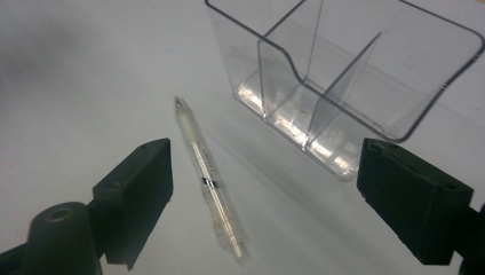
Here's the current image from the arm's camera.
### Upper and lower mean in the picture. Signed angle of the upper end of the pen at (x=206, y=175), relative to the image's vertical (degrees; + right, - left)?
-19

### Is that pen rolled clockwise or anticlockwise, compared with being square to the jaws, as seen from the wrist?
Anticlockwise.

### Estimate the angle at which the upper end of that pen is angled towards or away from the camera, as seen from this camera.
Away by 20°.

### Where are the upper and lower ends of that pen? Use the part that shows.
(x=179, y=95) and (x=235, y=261)

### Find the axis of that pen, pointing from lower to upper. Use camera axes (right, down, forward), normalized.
x=-0.36, y=-0.85, z=0.39

